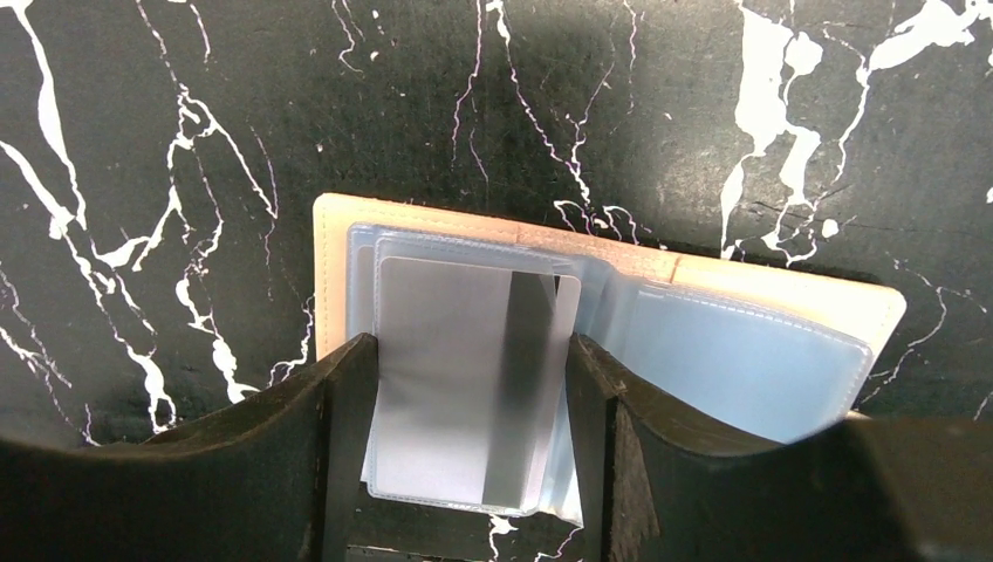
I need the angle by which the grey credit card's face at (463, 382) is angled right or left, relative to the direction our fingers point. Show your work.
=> Normal (right, down, forward): (-0.02, 0.41, -0.91)
Fingers: (-0.01, -0.76, 0.65)
Result: 2° left
